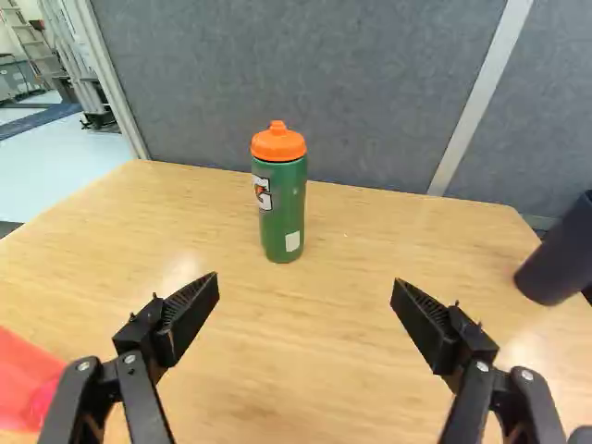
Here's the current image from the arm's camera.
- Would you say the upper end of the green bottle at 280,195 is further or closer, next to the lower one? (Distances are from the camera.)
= Closer
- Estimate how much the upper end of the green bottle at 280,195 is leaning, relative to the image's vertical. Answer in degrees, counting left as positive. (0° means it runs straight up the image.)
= 3
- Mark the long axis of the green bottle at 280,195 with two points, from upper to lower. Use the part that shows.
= 276,120 and 283,262
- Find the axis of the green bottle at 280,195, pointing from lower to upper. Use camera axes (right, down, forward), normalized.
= (0.00, -0.81, -0.59)
